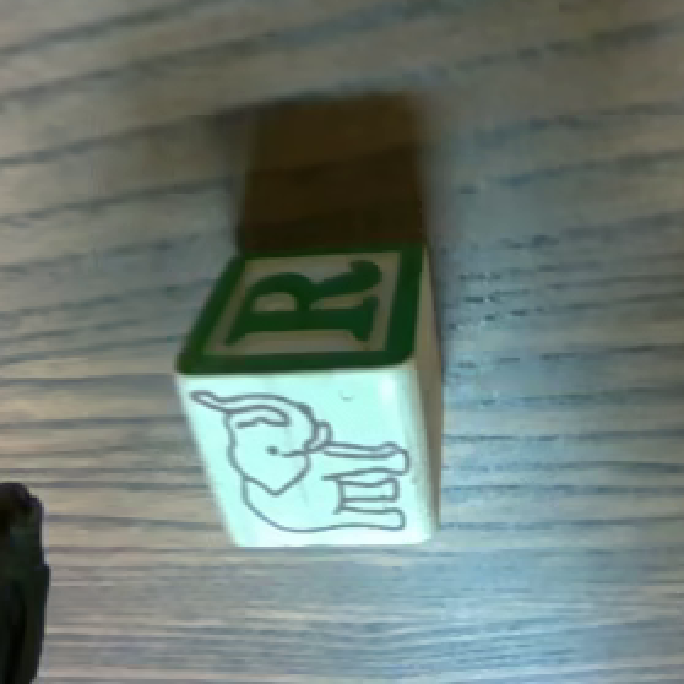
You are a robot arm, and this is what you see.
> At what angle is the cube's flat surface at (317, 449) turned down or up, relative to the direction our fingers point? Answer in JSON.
{"direction": "down", "degrees": 4}
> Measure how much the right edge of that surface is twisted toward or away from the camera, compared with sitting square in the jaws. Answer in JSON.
{"direction": "toward", "degrees": 5}
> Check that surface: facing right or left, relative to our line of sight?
Left.
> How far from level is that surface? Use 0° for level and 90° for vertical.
1°.
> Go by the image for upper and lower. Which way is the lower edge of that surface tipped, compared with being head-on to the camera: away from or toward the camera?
Away.
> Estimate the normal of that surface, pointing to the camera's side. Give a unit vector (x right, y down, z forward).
(-0.15, 0.58, -0.80)
